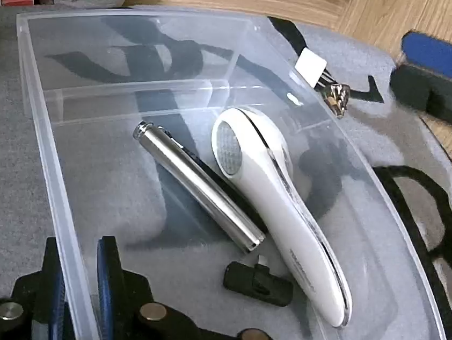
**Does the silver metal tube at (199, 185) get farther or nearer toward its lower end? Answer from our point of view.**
Nearer.

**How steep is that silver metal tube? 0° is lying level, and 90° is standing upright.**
2°.

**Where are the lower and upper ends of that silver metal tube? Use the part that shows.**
(256, 247) and (139, 124)

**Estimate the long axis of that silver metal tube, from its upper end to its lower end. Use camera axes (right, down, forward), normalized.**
x=0.71, y=0.69, z=-0.16

